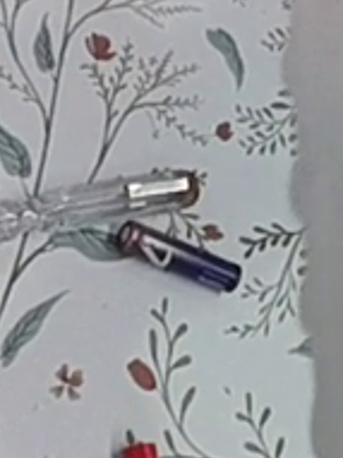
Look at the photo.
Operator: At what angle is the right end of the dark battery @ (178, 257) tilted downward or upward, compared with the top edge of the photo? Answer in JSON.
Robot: {"direction": "down", "degrees": 23}
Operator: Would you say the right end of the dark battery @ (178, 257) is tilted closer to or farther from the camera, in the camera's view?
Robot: Farther
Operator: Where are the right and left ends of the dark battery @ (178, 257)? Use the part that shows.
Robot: (239, 283) and (118, 231)
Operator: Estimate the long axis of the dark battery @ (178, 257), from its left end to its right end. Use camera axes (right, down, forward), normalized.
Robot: (0.85, 0.38, 0.36)
